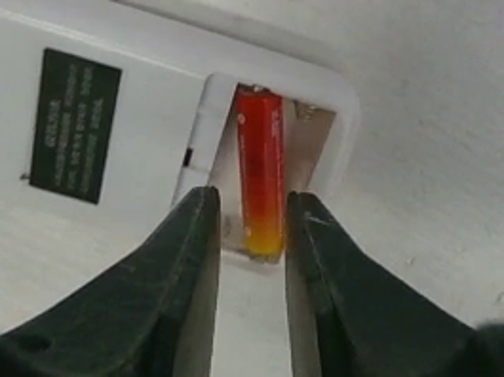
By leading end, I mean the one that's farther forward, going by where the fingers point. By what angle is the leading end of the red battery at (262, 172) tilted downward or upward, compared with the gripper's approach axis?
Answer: 68 degrees up
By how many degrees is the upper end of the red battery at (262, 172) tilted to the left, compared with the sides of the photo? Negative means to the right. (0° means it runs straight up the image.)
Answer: 3
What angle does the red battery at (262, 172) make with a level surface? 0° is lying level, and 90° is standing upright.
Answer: 1 degree
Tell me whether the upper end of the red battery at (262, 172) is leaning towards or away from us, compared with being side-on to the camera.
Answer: Towards
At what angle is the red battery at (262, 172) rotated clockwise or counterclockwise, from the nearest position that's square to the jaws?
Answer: 3 degrees CCW
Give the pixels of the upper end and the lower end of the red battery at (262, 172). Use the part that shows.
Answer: (257, 85) and (267, 260)
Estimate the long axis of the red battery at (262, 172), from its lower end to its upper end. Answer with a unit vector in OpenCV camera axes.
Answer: x=-0.06, y=-0.83, z=-0.55
